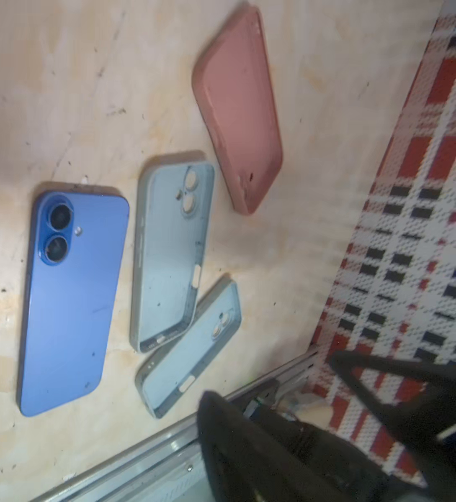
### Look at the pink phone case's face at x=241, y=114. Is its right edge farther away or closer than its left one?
farther away

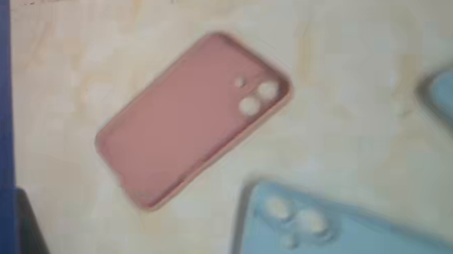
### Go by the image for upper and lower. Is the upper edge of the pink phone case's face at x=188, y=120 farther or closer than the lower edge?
farther

